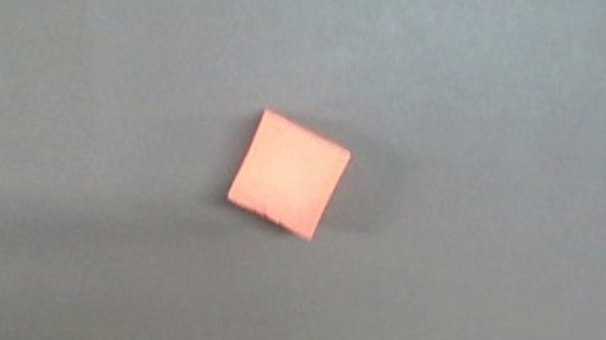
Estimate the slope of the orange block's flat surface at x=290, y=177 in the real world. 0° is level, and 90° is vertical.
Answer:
5 deg.
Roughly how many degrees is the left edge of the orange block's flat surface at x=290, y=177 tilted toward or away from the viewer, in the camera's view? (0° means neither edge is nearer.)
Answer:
Away by 5 deg.
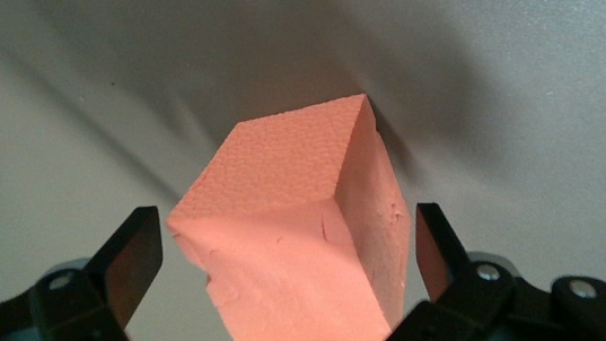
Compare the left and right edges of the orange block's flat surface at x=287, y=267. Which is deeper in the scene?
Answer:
Left.
